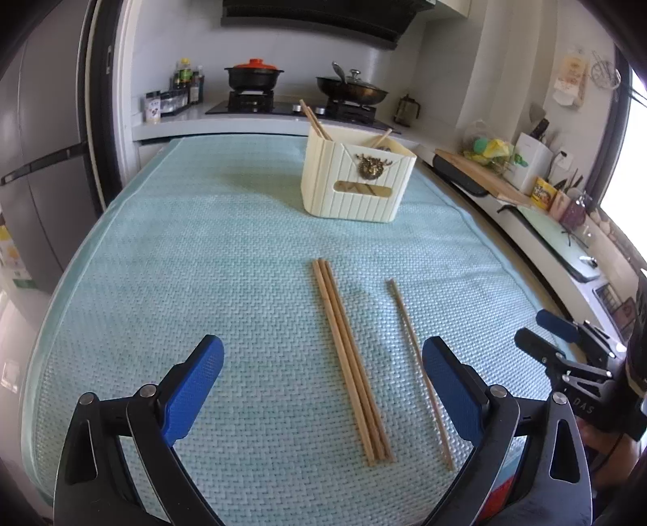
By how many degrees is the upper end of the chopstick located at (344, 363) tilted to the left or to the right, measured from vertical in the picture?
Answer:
left by 16 degrees
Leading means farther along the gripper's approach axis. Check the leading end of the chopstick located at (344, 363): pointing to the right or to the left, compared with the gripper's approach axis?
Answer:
left
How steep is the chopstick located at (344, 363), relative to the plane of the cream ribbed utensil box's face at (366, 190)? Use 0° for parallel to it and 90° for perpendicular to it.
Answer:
86 degrees
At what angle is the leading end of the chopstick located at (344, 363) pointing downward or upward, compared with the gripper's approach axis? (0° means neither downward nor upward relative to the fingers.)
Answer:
up by 29 degrees
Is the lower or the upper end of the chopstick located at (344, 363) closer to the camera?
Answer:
lower
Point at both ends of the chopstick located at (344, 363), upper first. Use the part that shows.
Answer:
(315, 260) and (373, 465)
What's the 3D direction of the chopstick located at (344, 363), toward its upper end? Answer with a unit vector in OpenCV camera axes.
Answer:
[-0.21, -0.67, 0.71]
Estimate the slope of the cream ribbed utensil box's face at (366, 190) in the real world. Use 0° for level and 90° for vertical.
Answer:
90 degrees
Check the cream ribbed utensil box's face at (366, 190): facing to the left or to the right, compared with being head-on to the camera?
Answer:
right
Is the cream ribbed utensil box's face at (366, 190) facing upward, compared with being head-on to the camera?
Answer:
no
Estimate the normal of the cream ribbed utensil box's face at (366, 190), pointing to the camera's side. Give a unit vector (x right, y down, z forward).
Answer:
[0.14, 0.68, -0.72]
